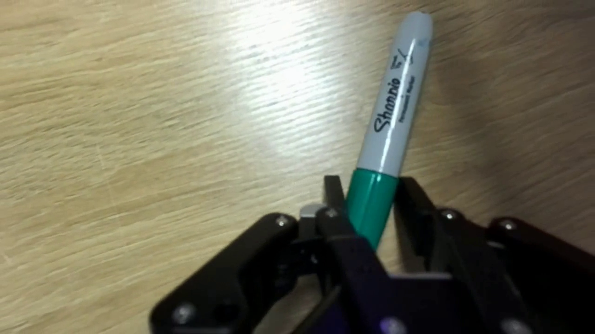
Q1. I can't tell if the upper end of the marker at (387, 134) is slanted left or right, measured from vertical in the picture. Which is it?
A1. right

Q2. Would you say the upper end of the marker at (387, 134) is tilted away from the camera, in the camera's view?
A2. yep

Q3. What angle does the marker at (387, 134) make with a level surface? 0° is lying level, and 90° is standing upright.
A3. 5°

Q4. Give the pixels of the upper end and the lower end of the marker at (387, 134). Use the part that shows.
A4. (419, 11) and (359, 243)

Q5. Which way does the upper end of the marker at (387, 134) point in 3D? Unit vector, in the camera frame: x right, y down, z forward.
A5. [0.29, -0.93, 0.21]

